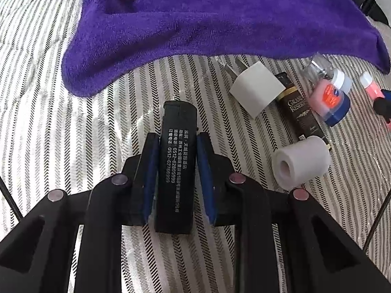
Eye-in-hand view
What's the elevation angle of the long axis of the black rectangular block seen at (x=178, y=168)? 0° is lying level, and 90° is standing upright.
2 degrees
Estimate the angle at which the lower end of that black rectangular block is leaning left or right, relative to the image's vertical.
left by 4 degrees
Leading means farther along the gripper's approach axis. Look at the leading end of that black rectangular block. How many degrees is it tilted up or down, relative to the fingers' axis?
up by 46 degrees
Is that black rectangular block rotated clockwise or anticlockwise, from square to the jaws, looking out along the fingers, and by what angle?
clockwise by 5 degrees
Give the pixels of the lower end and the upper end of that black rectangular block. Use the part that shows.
(x=173, y=234) and (x=182, y=100)
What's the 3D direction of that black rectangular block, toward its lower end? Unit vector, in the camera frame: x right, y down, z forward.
x=-0.03, y=0.98, z=-0.22
